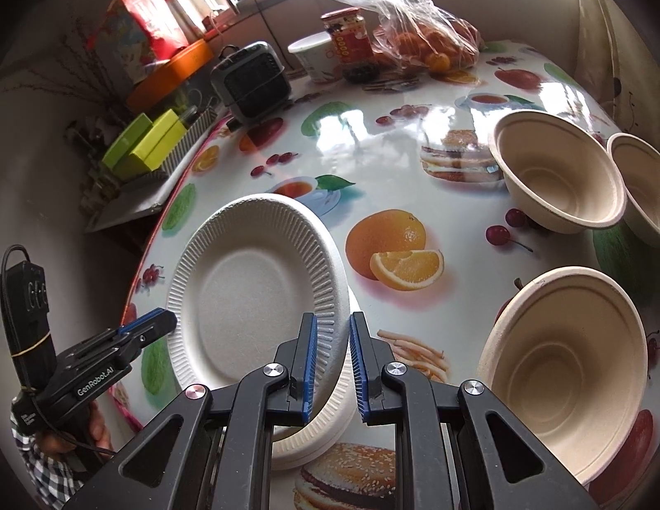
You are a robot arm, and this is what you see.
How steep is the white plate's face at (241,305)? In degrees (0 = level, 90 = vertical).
10 deg

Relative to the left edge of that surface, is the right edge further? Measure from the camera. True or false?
False

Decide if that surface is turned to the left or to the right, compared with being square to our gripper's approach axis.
Left

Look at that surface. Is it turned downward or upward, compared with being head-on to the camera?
Up

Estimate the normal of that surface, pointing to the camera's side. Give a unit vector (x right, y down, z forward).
[-0.43, -0.31, -0.85]

